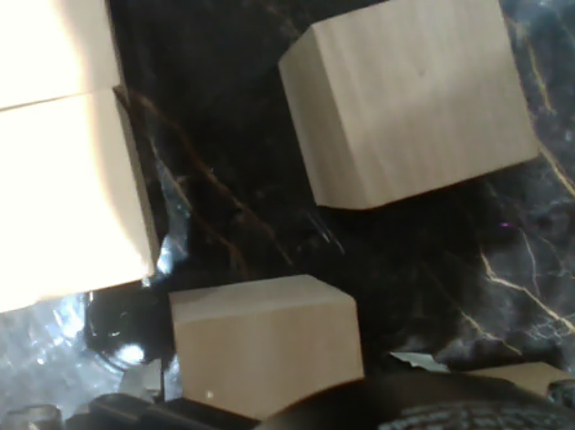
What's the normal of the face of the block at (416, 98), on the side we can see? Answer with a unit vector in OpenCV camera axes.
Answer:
[0.19, 0.01, -0.98]
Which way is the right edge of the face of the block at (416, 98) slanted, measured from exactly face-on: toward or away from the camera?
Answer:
away
